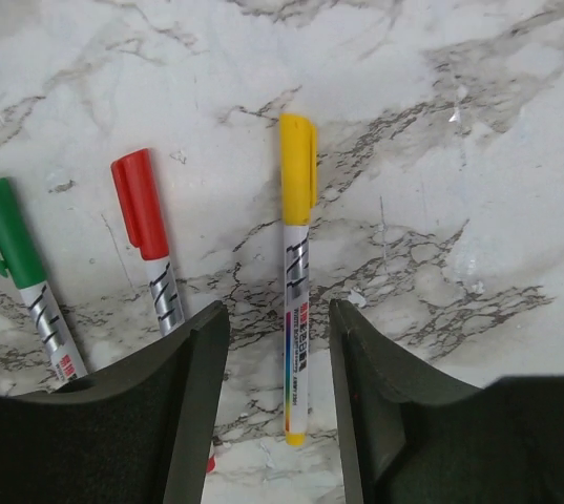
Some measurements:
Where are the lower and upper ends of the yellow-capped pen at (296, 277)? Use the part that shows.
(294, 445) and (298, 113)

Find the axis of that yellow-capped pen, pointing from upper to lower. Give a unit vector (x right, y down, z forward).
[-0.01, 0.98, 0.21]

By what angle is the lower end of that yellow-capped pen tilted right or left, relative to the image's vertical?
Left by 1 degree.

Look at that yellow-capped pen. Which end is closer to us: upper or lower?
Upper.

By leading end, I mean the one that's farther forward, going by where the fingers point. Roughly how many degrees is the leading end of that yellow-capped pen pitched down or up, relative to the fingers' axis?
Up by 53 degrees.

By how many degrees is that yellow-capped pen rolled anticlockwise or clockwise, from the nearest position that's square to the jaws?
Clockwise by 1 degree.

